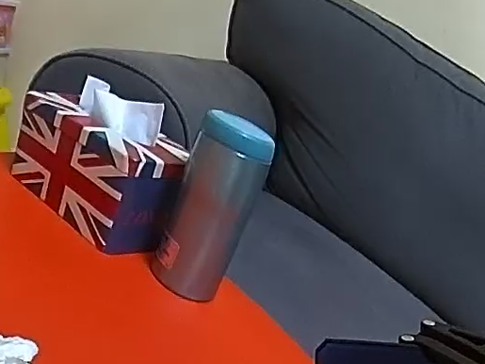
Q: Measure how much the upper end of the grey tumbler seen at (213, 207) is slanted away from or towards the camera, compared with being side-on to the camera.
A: 18 deg towards
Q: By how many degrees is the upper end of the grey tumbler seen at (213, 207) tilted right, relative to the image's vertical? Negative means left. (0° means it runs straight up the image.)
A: 21
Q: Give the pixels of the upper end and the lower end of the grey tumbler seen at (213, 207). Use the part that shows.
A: (245, 119) and (177, 293)
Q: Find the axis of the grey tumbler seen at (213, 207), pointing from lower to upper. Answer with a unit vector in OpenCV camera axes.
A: (0.40, -0.89, -0.24)
